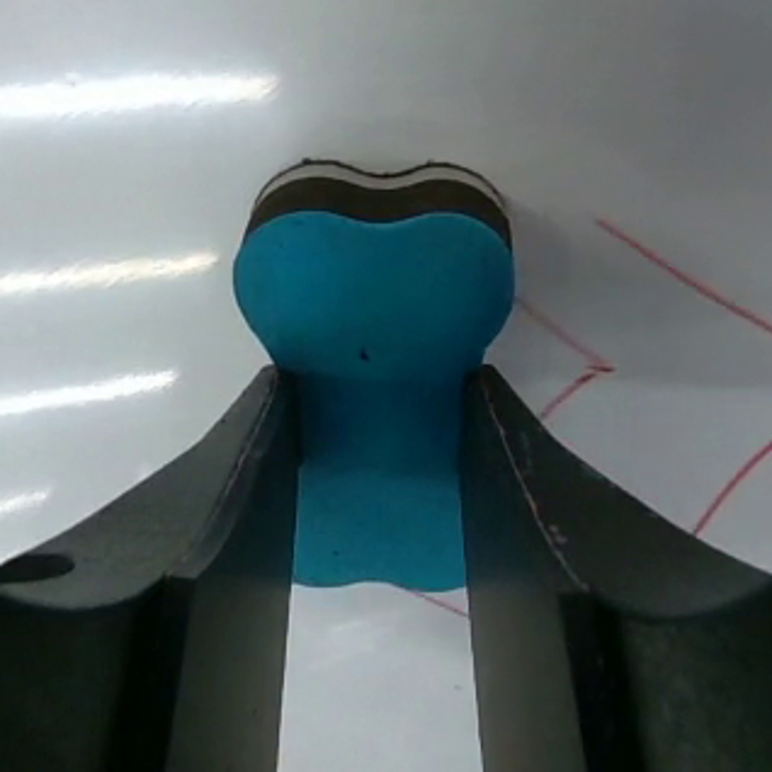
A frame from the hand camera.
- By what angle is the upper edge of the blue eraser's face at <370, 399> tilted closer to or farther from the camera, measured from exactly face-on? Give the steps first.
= Normal (right, down, forward): (-0.04, 0.58, -0.81)
Result: 36° closer
